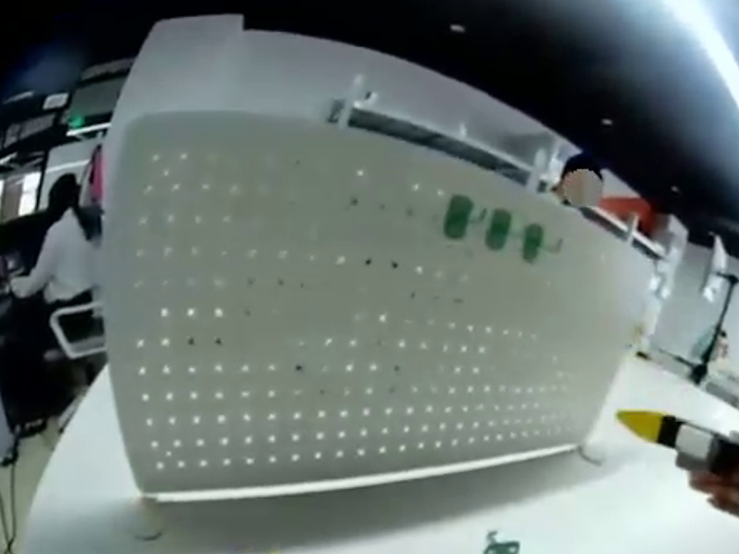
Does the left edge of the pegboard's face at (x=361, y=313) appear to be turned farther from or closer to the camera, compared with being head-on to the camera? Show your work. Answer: Normal (right, down, forward): (0.30, 0.19, -0.94)
Result: closer to the camera
